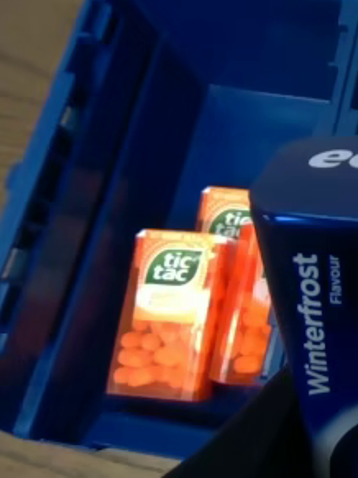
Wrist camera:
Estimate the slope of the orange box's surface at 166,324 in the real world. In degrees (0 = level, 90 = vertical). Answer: 6 deg.
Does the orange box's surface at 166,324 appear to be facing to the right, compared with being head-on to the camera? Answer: No.
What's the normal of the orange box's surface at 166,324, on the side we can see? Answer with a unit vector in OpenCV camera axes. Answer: (-0.44, -0.16, -0.88)
